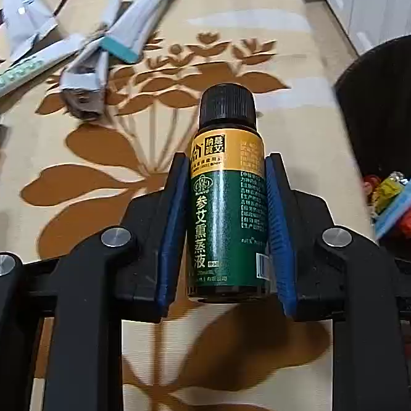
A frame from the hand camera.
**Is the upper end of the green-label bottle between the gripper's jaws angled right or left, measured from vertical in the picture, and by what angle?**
Left by 1 deg

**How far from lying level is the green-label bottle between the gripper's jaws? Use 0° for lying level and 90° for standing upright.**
5 deg

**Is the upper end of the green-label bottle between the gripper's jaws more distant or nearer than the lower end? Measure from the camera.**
More distant

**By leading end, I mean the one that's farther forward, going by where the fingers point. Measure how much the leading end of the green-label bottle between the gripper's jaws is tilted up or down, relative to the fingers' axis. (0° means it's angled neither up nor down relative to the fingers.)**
Up by 34 deg

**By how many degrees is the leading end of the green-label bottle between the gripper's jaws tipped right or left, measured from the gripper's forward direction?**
Left by 1 deg

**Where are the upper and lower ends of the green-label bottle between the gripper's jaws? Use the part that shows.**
(225,84) and (227,302)

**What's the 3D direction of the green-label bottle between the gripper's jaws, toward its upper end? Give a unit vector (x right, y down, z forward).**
[0.02, -0.94, 0.35]

